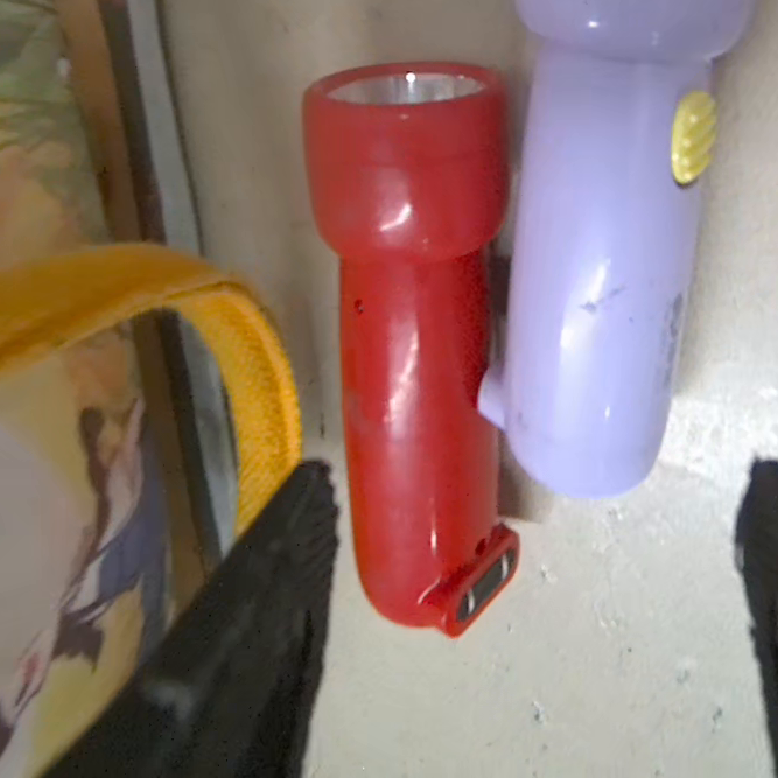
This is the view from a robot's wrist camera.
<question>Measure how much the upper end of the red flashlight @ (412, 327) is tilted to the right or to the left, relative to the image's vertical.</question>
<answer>3 deg left</answer>
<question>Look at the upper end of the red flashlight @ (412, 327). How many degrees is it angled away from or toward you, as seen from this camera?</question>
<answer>34 deg toward</answer>
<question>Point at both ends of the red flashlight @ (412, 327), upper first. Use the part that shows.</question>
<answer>(398, 63) and (429, 641)</answer>
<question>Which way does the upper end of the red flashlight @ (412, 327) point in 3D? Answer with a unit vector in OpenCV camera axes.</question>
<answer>(-0.08, -0.82, -0.56)</answer>
